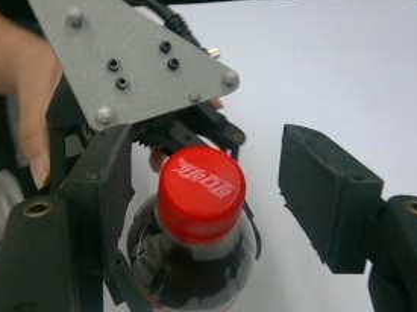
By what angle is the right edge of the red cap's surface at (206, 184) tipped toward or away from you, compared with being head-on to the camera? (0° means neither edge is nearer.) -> 7° away
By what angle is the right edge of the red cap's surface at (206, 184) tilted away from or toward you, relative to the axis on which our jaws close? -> 1° away
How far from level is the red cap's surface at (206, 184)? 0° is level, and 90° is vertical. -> 2°
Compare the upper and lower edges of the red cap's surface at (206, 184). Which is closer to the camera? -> lower
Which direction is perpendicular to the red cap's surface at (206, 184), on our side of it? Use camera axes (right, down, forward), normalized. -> x=0.11, y=-0.54, z=-0.84
